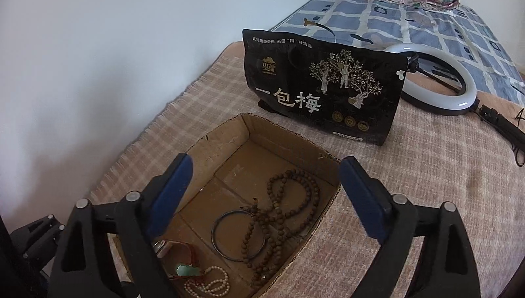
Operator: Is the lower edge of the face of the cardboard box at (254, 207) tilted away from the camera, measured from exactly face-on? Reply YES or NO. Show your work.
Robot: Normal (right, down, forward): [-0.23, -0.53, -0.82]
Result: NO
